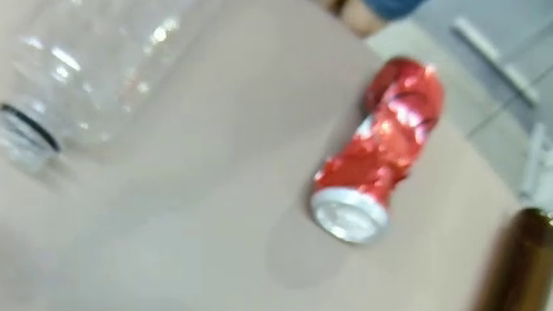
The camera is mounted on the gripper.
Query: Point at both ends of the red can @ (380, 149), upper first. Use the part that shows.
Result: (426, 63) and (331, 234)
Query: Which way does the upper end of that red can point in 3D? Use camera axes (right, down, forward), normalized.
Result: x=0.52, y=-0.76, z=0.39
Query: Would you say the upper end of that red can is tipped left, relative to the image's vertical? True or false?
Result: false
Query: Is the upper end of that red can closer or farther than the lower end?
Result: farther
